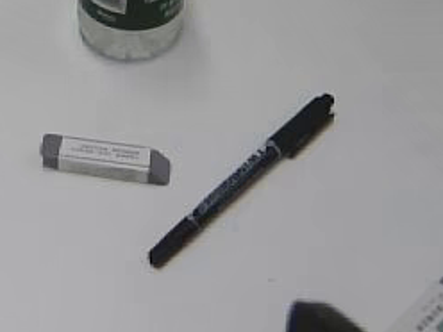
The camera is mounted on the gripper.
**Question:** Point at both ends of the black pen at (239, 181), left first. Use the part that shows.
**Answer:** (149, 261) and (333, 98)

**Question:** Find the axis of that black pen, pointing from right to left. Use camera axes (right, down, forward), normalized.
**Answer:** (-0.63, 0.56, -0.54)

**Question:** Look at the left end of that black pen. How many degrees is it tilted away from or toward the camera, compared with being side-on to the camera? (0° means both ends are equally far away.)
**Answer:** 33 degrees toward the camera

